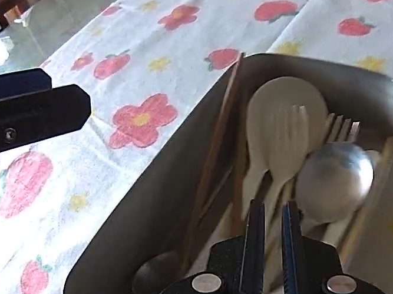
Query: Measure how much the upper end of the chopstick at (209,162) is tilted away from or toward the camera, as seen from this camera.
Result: 6° away from the camera.
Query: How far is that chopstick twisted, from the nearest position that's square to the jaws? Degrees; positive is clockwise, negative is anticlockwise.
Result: 17
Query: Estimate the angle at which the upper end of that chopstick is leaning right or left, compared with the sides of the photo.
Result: 16° right.
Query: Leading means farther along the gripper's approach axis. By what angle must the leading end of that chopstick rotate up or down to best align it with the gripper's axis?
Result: Turn it 61° down.
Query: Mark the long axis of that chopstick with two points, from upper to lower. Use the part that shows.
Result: (243,53) and (179,272)
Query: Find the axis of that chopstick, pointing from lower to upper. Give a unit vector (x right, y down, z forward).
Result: x=0.29, y=-0.95, z=0.12
